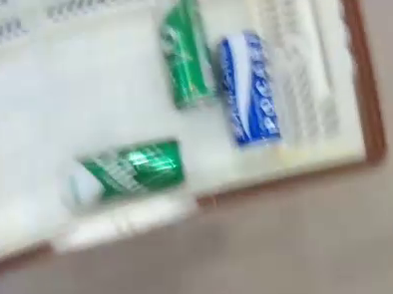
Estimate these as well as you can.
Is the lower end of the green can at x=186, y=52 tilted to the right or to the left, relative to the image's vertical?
To the right

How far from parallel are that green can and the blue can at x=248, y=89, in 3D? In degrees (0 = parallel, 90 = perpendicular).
1 degree

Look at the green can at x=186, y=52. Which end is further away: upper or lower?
The upper end

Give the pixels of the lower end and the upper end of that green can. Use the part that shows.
x=197, y=104 and x=176, y=1

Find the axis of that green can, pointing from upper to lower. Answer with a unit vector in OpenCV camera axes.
x=0.25, y=0.97, z=-0.08

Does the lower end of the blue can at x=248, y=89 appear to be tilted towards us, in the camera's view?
Yes

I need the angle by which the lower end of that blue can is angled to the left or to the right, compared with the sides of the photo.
To the right by 12 degrees

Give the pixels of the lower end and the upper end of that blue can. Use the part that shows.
x=259, y=144 and x=237, y=34

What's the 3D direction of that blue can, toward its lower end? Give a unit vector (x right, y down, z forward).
x=0.23, y=0.97, z=-0.08

